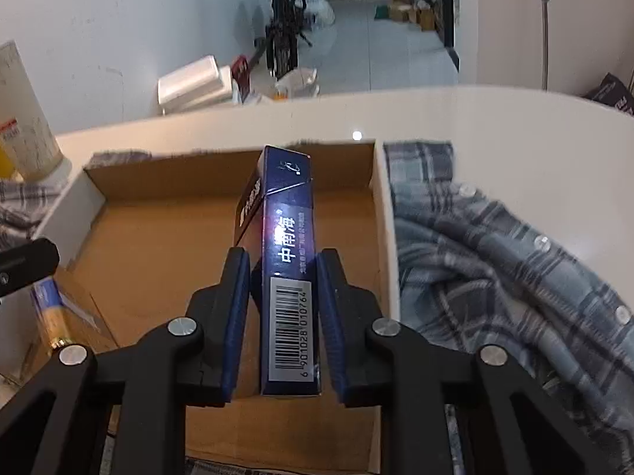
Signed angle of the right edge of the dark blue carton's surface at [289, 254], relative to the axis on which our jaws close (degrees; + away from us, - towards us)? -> 17
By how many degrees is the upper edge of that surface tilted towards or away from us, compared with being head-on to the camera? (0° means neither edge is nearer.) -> 28° away
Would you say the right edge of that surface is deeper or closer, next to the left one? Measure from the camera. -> deeper
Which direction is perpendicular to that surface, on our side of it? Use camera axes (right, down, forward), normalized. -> [0.39, -0.48, -0.79]
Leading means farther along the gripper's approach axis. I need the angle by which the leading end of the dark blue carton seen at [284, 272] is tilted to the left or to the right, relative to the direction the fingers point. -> 2° left
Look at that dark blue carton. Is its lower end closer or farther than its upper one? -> closer
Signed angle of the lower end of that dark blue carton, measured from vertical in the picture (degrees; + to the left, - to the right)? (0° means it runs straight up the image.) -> -3
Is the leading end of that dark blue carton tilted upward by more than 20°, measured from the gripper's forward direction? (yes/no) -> yes
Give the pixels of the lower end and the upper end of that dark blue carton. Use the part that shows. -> [291, 396] and [278, 146]
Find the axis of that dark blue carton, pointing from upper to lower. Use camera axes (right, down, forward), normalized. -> [0.10, 0.86, -0.50]
